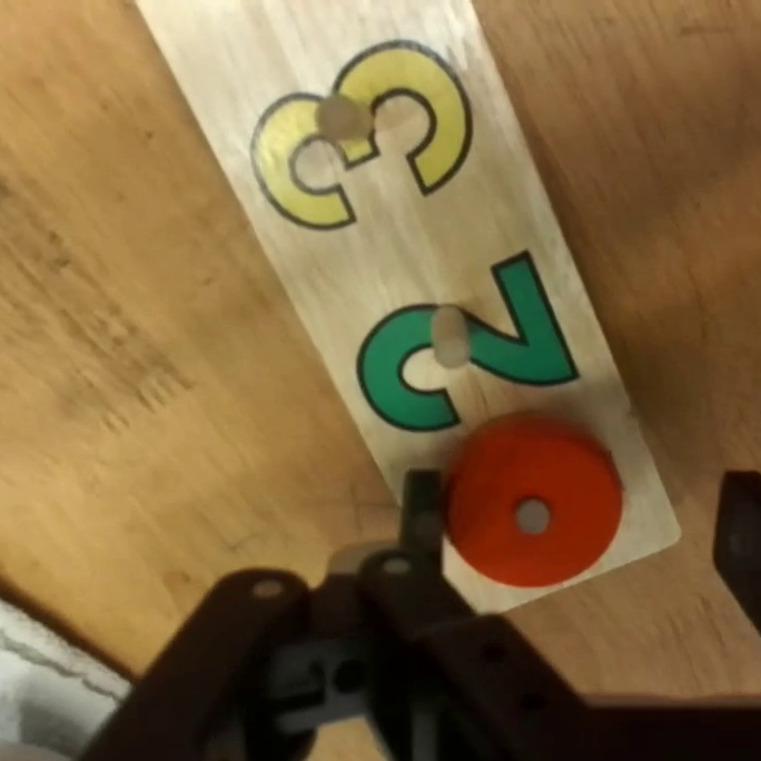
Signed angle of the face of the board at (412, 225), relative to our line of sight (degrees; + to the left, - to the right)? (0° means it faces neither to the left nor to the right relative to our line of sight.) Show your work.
Normal (right, down, forward): x=-0.09, y=0.30, z=-0.95
Result: 3

